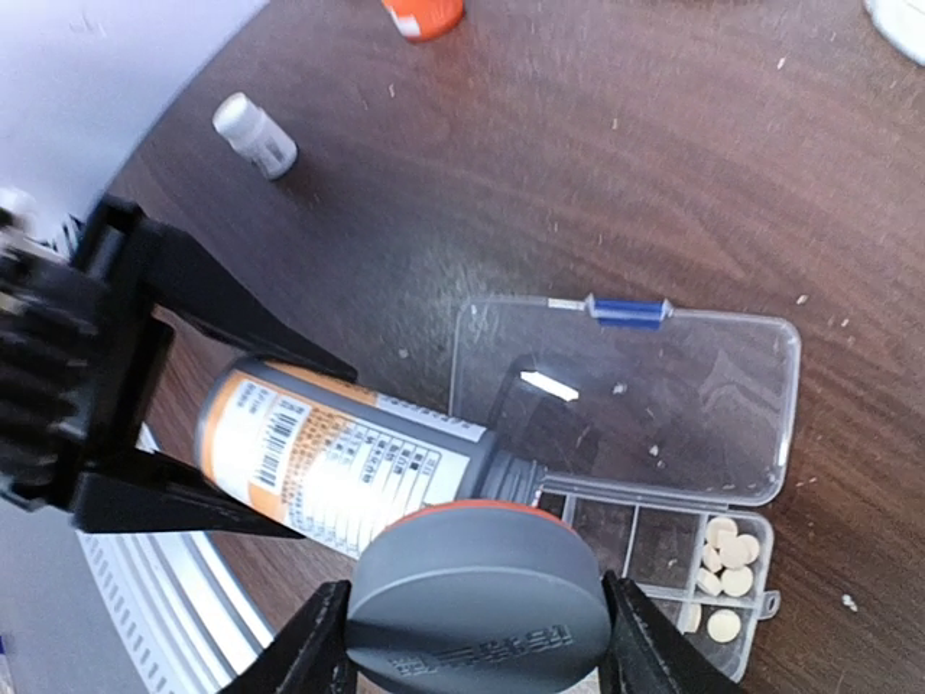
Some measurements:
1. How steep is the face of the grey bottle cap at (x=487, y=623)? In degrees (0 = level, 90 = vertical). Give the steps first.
Normal (right, down, forward): [0.00, 0.27, -0.96]
Up: [-0.35, -0.33, -0.88]
Result: 41°
